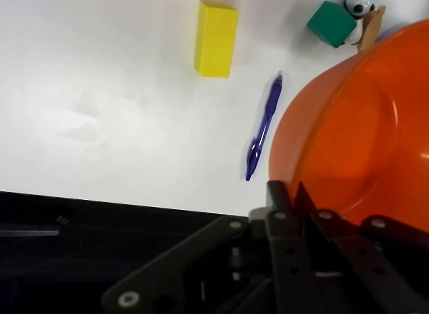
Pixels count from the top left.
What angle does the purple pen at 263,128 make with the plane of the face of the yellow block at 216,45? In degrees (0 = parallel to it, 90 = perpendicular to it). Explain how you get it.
Ends: lower 245,180; upper 281,75
Axis, upper to lower (right, down, forward): x=-0.22, y=0.83, z=0.52
Other normal: x=0.20, y=0.63, z=-0.75
Result: 5 degrees
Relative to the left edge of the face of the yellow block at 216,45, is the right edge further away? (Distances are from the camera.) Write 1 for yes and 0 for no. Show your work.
Normal (right, down, forward): x=0.20, y=0.63, z=-0.75
Result: 1
